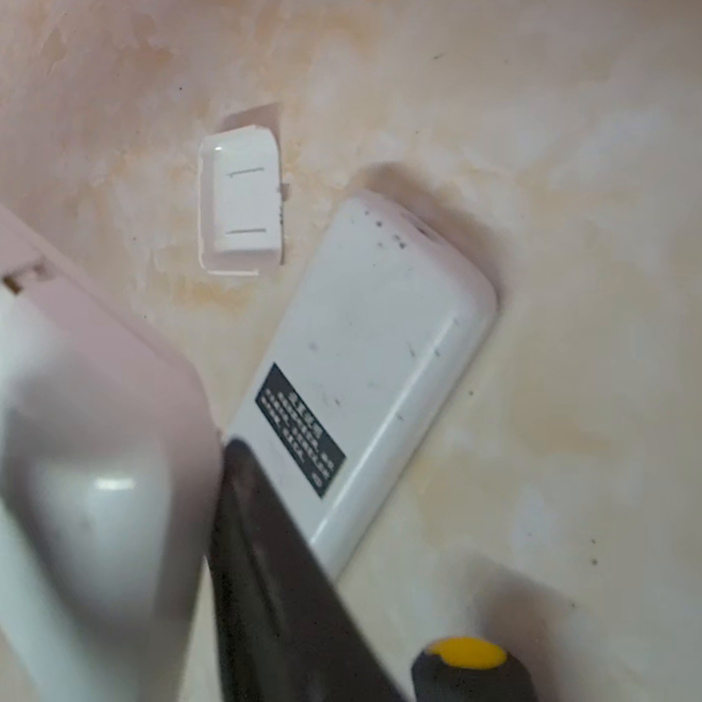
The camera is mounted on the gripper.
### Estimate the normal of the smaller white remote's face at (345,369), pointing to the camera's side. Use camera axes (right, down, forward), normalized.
(-0.65, 0.05, -0.76)

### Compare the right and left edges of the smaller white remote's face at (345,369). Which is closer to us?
Right.

